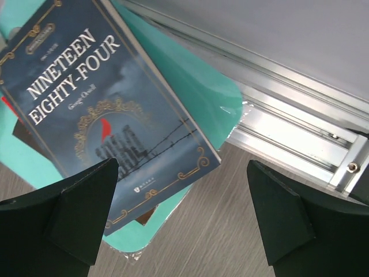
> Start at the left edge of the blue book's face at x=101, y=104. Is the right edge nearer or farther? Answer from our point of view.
Nearer
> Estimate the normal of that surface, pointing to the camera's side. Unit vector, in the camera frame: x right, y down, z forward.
(-0.21, 0.18, -0.96)
